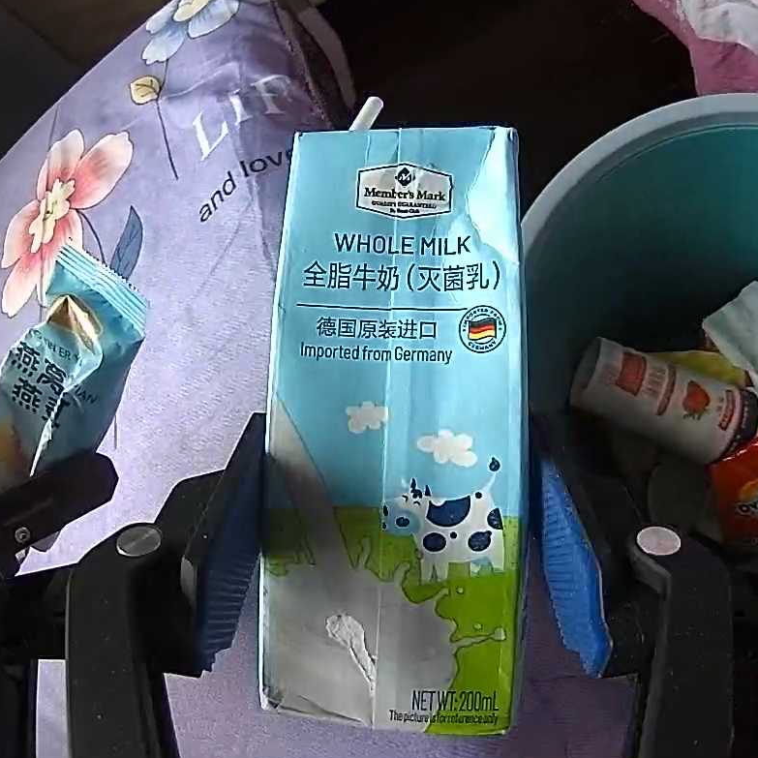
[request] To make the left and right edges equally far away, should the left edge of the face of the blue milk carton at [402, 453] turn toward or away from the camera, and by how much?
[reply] turn it 6° toward the camera
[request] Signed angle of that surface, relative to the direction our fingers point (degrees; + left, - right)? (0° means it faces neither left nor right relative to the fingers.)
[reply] 8
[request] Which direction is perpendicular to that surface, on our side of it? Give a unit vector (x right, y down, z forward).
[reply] x=-0.15, y=-0.13, z=-0.98
